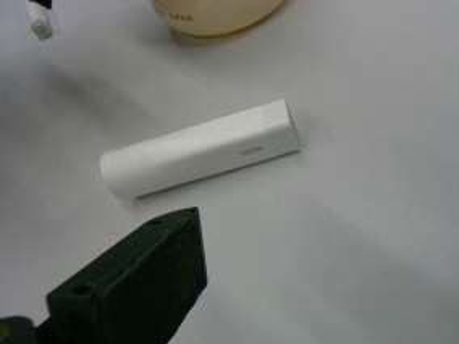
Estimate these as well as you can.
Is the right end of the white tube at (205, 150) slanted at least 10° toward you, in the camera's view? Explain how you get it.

Ends: right (292, 123); left (105, 181)
Axis, left to right (right, down, forward): (0.91, -0.30, -0.27)
Result: Yes

